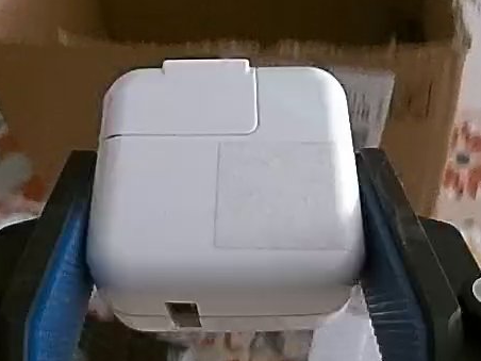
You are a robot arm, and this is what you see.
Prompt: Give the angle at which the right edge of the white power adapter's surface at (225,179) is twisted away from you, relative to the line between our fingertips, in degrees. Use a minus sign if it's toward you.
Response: 0

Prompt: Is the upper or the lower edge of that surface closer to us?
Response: The lower edge

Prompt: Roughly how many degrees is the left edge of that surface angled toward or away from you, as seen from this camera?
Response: 0 deg

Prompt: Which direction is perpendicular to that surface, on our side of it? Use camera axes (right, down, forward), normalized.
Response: (0.02, -0.44, -0.90)

